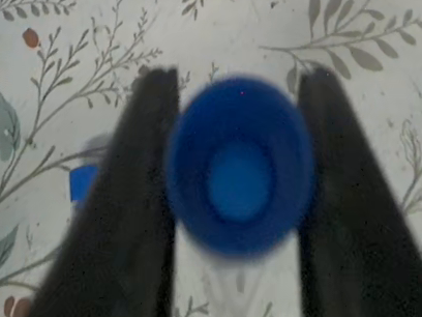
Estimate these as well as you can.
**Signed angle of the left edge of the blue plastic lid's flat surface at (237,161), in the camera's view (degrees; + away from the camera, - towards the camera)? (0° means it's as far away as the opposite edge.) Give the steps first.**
Normal (right, down, forward): (-0.07, -0.02, -1.00)
Result: 2

